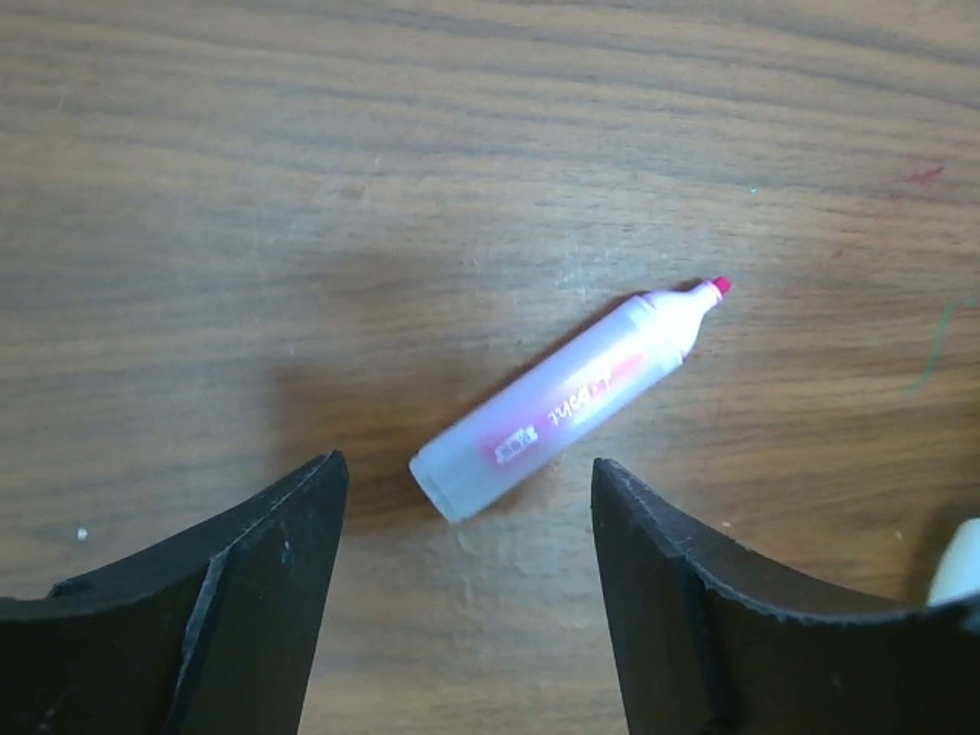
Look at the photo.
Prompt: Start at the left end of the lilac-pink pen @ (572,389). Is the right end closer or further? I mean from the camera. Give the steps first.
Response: Ends: right (725,273); left (426,499)
Axis, left to right (right, down, forward): [0.80, -0.59, 0.10]
Result: further

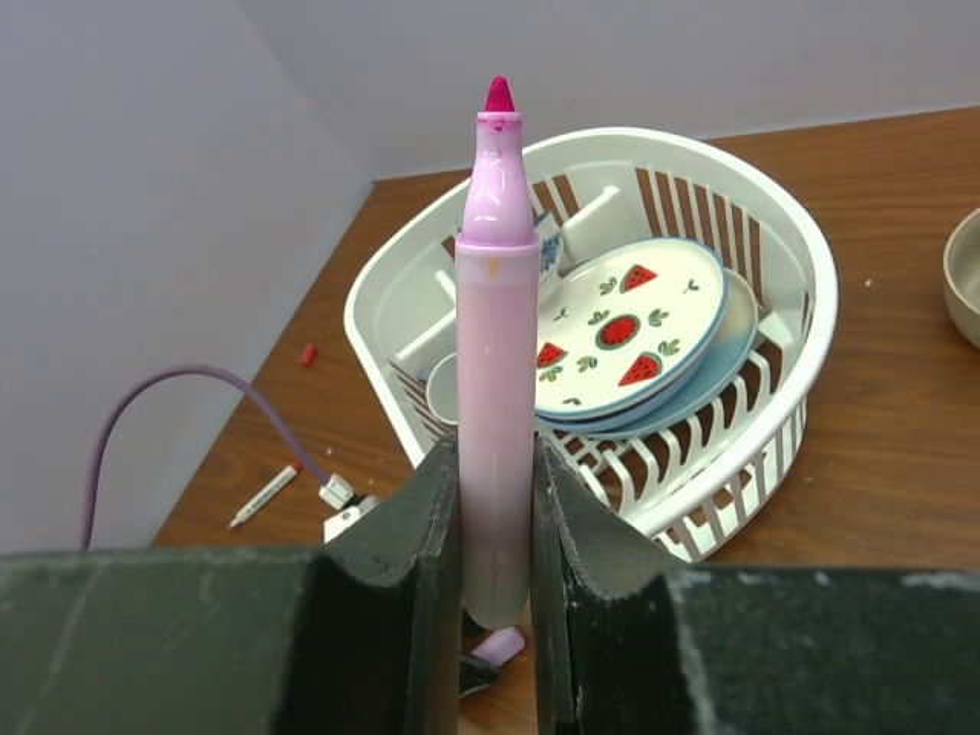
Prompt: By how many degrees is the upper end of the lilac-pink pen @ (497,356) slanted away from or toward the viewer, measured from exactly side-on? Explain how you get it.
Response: Ends: upper (502,77); lower (493,628)
Axis, lower to upper (right, down, forward): [0.01, -0.95, -0.32]
Result: toward by 22°

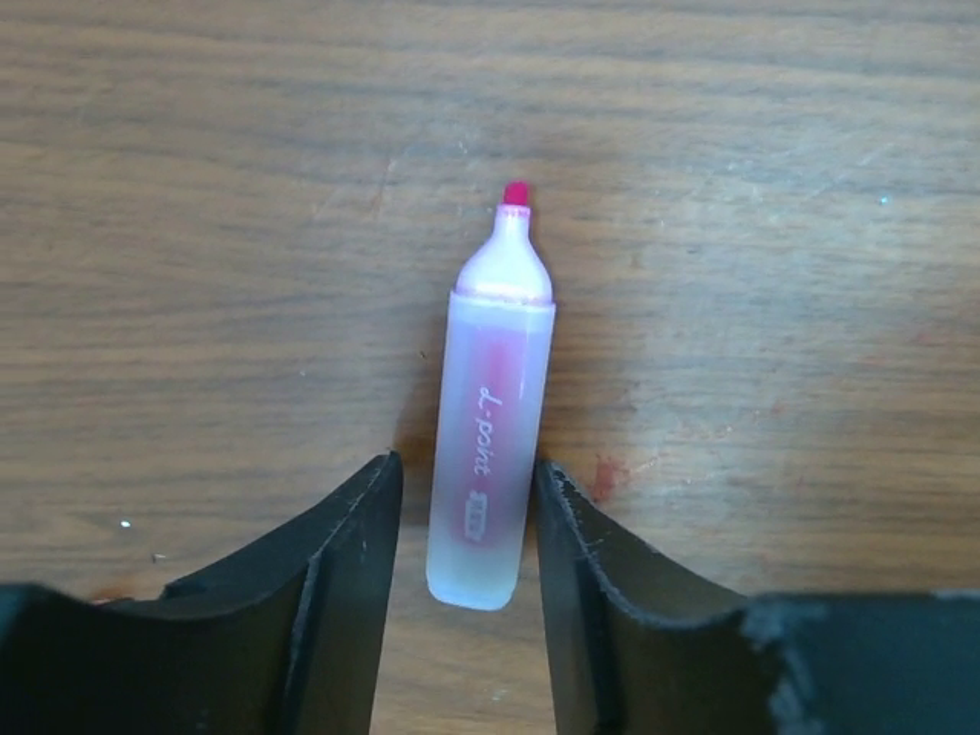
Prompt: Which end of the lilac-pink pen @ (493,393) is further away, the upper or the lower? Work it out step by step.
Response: Ends: lower (471,609); upper (514,182)
Axis, upper to lower (right, down, forward): [-0.10, 0.97, 0.22]
Result: lower

